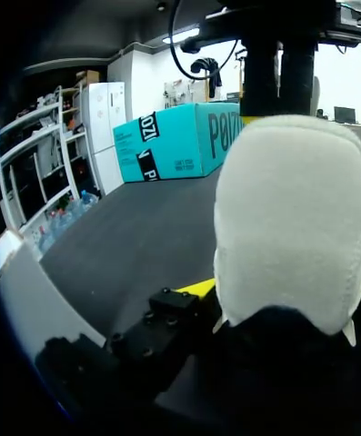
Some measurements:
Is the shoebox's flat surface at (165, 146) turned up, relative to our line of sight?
no
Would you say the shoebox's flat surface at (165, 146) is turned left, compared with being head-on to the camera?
yes
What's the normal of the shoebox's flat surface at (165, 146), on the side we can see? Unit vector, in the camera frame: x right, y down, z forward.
[-0.48, 0.54, -0.69]
